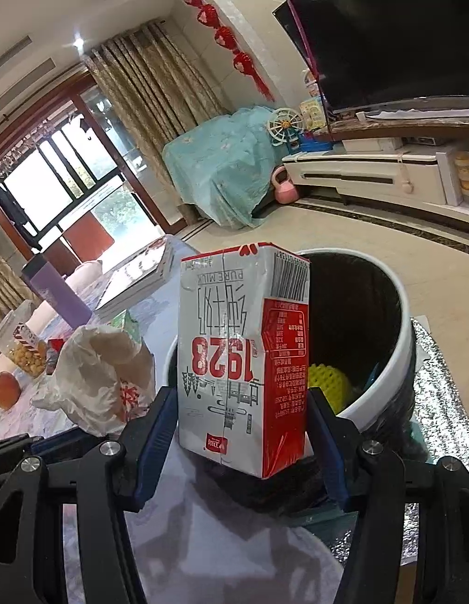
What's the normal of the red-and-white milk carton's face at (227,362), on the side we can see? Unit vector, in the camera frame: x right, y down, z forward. x=-0.59, y=-0.18, z=-0.79
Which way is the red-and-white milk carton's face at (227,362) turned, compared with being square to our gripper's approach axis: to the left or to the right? Left.
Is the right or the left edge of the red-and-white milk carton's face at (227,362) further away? Left.
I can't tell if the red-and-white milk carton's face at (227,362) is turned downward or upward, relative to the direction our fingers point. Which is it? Up.
